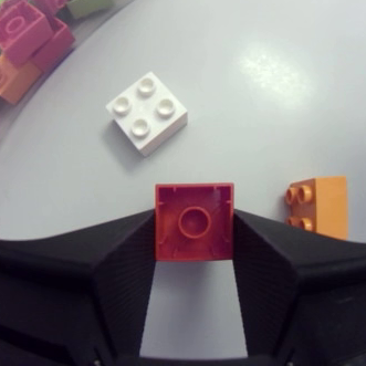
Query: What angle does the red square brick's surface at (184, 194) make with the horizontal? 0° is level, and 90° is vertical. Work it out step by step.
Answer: Normal (right, down, forward): (-0.01, -0.06, -1.00)
Up: (-0.03, -0.08, -1.00)
Result: 1 deg.
